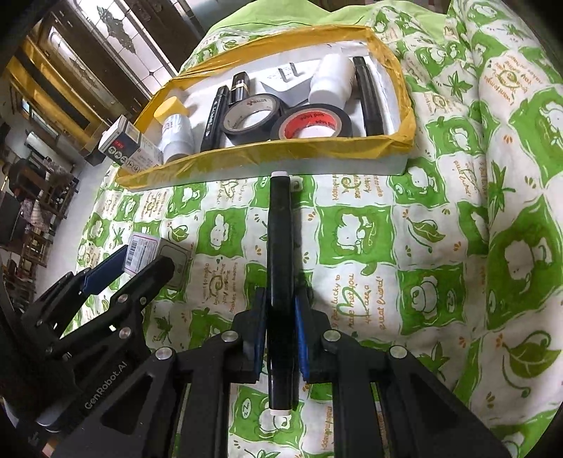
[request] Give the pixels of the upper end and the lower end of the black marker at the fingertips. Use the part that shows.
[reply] [280, 172] and [282, 414]
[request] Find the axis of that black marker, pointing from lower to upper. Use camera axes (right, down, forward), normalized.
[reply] x=-0.01, y=-0.93, z=0.38
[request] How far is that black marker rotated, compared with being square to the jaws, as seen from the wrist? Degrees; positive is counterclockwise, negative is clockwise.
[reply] 1
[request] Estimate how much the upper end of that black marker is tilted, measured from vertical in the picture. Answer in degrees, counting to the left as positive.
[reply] 1
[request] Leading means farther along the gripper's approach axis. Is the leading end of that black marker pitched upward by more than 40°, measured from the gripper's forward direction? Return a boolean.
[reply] true
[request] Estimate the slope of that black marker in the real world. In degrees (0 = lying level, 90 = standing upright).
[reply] 0°
